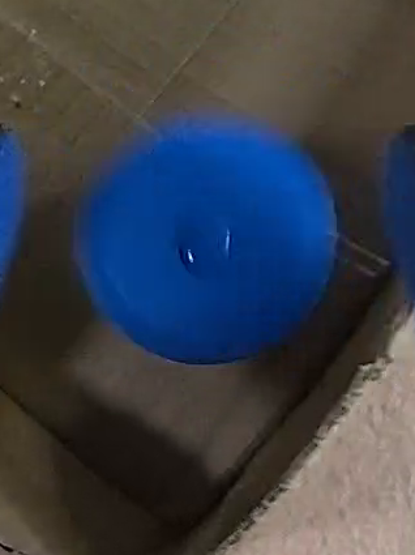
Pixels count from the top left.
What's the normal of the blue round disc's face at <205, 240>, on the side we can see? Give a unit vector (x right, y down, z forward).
x=0.04, y=-0.11, z=-0.99
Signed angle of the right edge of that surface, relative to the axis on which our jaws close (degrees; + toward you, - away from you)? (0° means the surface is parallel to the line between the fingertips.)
-2
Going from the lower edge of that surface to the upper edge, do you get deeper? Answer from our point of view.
yes
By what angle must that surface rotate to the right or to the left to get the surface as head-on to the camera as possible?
turn it left by 2°
